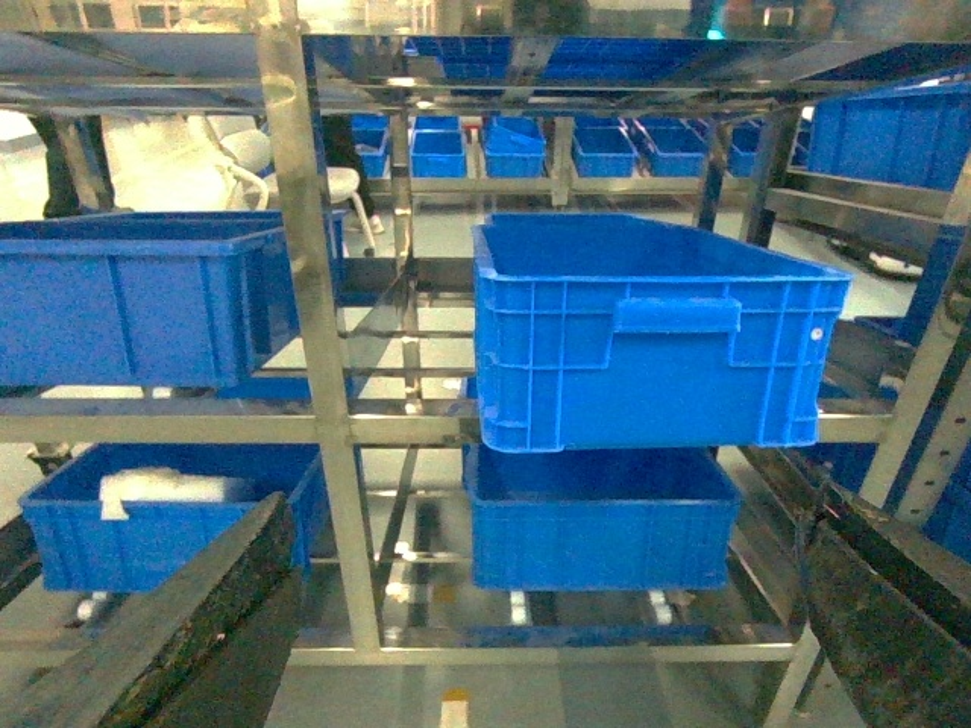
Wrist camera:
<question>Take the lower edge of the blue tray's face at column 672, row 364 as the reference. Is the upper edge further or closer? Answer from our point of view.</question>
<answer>Closer</answer>
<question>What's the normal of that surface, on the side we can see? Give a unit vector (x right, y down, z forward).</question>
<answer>[0.04, 0.36, -0.93]</answer>
